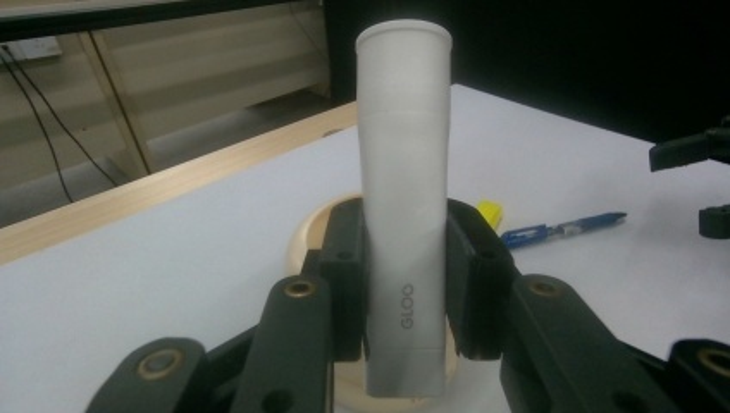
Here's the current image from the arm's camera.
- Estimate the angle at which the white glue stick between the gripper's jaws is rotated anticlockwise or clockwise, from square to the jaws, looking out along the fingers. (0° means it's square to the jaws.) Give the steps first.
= Ends: upper x=403, y=20; lower x=409, y=397
Axis, lower to upper (right, down, forward): [-0.02, -1.00, -0.05]
Fingers: [0.00, -0.30, 0.95]
Result: Anticlockwise by 1°.
